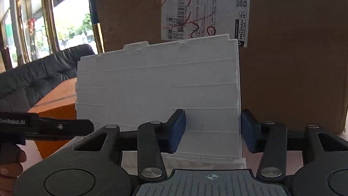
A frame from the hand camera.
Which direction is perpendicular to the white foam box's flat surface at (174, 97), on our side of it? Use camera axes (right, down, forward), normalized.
(-0.49, 0.02, -0.87)

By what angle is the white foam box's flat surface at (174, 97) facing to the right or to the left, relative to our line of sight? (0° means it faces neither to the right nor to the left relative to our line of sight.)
29° to the left

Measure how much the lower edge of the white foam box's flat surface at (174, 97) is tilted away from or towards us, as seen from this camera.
1° away from us

